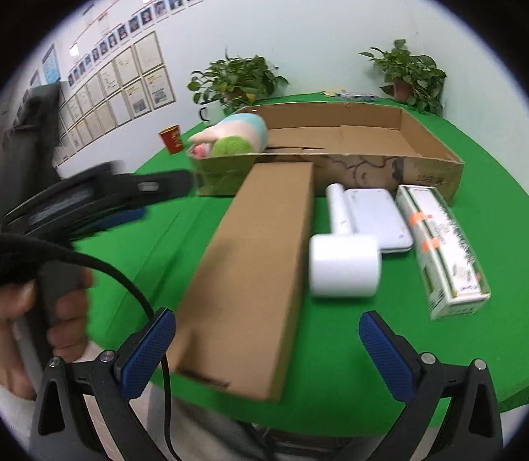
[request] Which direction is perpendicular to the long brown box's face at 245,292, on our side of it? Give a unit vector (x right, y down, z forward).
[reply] [-0.16, -0.73, -0.67]
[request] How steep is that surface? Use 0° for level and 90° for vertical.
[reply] 1 deg
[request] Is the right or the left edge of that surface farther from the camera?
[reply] Left
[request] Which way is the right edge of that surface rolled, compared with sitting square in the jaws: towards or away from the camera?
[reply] Towards
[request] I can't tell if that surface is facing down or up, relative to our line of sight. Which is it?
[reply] Up
